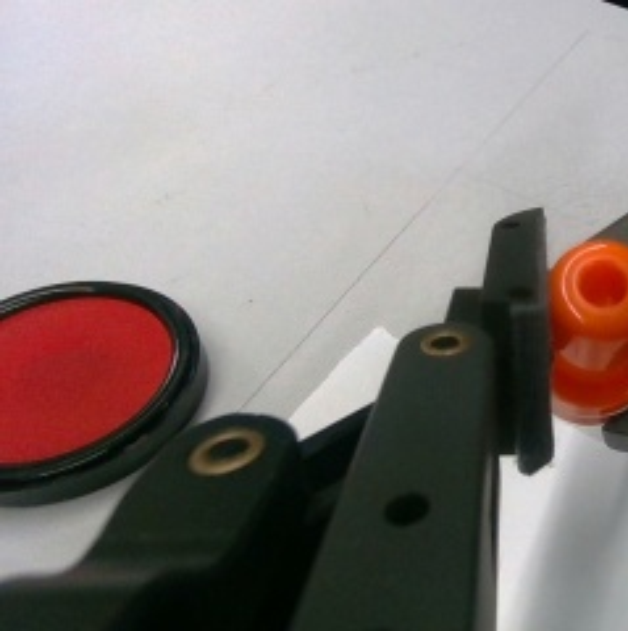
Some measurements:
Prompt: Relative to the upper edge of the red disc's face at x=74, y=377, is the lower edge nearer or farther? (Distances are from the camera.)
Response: Nearer

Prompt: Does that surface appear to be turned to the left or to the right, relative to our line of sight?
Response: Left

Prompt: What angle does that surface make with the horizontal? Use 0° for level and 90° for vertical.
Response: 1 degree

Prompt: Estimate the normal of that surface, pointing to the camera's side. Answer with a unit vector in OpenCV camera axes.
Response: [-0.13, -0.61, -0.78]

